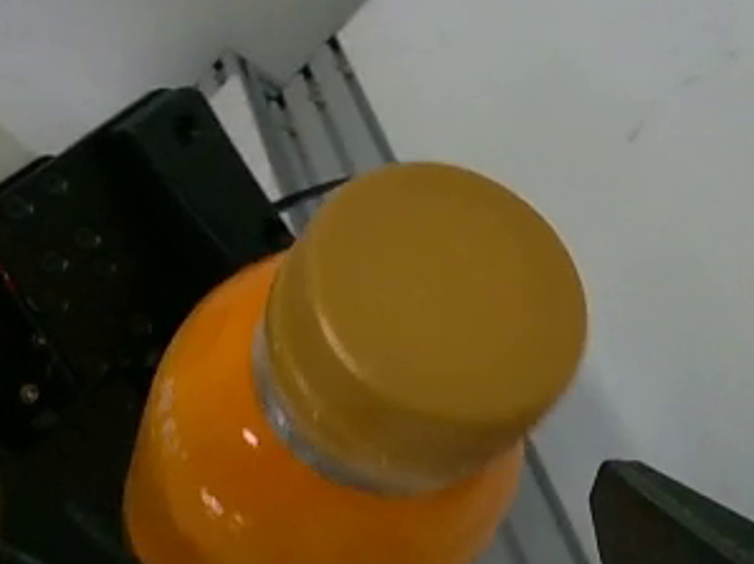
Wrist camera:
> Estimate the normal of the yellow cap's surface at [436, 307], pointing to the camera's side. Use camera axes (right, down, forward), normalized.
(0.16, -0.48, -0.86)
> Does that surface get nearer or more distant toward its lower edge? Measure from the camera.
nearer
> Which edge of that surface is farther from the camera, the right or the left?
right
